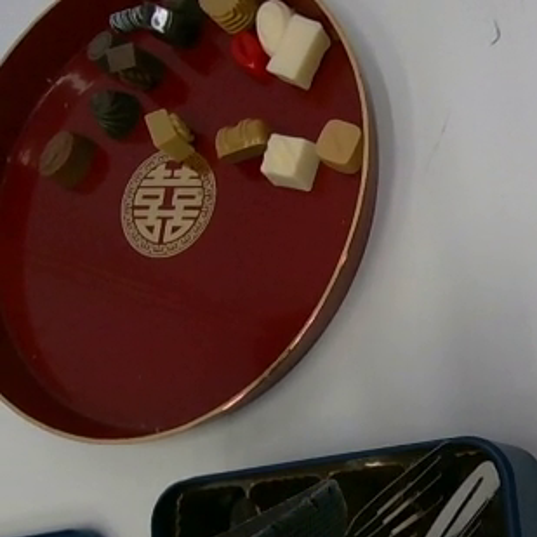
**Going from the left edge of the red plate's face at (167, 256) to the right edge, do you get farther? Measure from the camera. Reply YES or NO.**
NO

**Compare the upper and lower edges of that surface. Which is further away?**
upper

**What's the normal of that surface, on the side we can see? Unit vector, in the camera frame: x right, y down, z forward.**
(-0.60, -0.29, -0.75)

